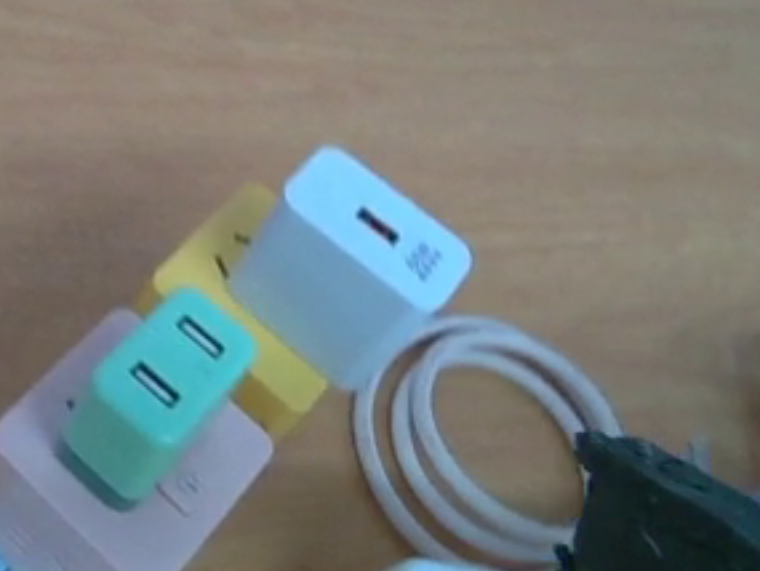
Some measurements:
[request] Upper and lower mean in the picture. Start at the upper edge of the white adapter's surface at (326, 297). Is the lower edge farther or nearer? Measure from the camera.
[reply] farther
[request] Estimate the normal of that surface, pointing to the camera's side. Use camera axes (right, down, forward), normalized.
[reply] x=-0.45, y=0.59, z=-0.67
